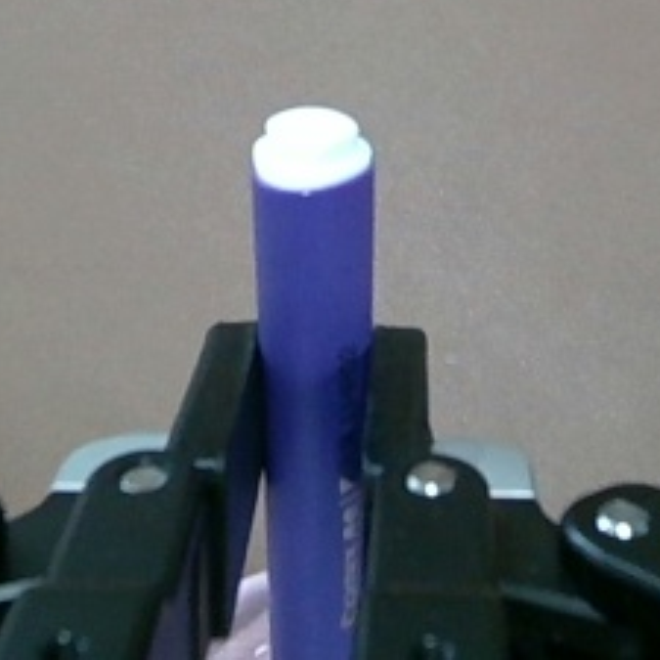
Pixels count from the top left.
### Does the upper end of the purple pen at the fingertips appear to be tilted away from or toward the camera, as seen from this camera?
Toward the camera.

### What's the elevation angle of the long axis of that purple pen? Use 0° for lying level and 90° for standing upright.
47°.

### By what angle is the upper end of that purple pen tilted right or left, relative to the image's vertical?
0°.

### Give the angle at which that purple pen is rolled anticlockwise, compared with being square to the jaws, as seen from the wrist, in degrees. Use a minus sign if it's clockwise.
-2

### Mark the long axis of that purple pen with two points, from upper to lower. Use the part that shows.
(313, 109) and (315, 659)

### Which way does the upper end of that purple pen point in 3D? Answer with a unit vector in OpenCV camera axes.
x=0.00, y=-0.83, z=-0.55

